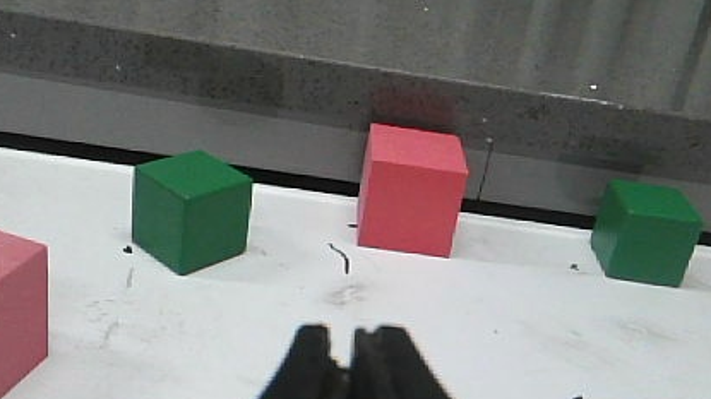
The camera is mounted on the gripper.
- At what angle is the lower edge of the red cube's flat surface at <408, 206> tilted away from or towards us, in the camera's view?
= 28 degrees away
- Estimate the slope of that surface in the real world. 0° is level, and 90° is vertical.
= 89 degrees
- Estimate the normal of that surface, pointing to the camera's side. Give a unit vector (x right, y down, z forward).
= [-0.01, 0.45, -0.89]
